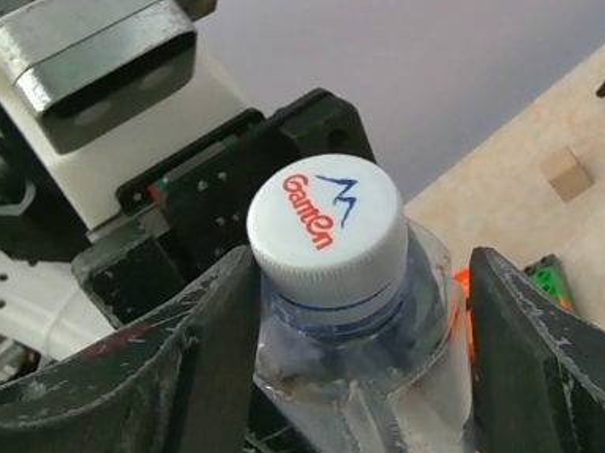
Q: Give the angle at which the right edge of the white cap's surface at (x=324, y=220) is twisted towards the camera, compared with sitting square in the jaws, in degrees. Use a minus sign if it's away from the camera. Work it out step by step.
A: Normal (right, down, forward): (-0.28, -0.63, -0.73)
Line between the fingertips: (0.99, 0.01, -0.11)
Result: 12
